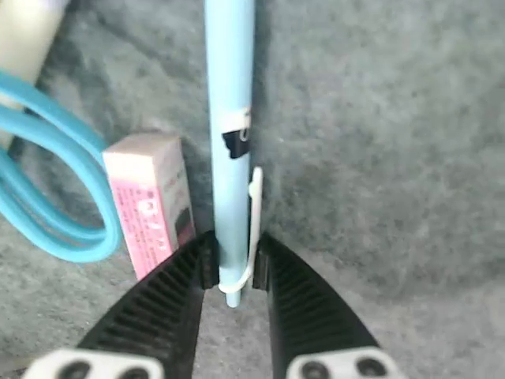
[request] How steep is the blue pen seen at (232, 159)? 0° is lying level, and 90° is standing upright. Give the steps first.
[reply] Ends: lower (238, 306); upper (226, 0)
Axis, upper to lower (right, down, forward): (0.00, 0.81, 0.58)
Up: (-0.12, 0.51, -0.85)
Result: 4°
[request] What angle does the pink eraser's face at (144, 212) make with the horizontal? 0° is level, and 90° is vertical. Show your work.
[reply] Normal (right, down, forward): (-0.18, 0.53, -0.83)
Up: (-0.12, 0.51, -0.85)
Result: 3°
